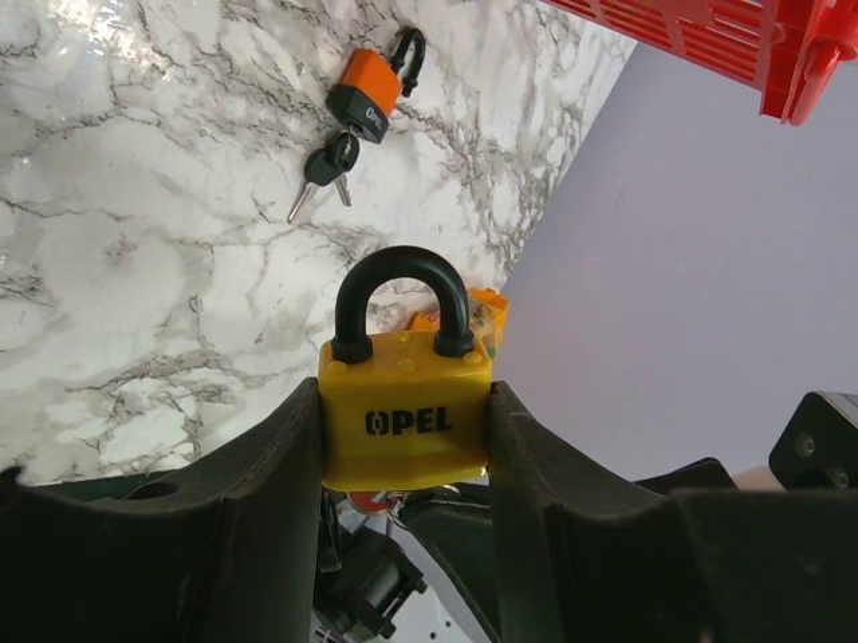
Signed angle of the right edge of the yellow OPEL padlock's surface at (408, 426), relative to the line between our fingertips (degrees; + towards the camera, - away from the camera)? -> -7
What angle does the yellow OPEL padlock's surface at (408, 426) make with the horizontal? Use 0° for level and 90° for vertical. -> 50 degrees
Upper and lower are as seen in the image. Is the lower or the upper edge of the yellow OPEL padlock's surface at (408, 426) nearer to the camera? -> the upper edge
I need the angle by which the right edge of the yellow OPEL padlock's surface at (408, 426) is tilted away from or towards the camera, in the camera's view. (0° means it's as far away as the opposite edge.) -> away from the camera by 6 degrees
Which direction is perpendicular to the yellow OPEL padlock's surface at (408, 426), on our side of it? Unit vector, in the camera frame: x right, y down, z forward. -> (0.12, 0.36, -0.92)
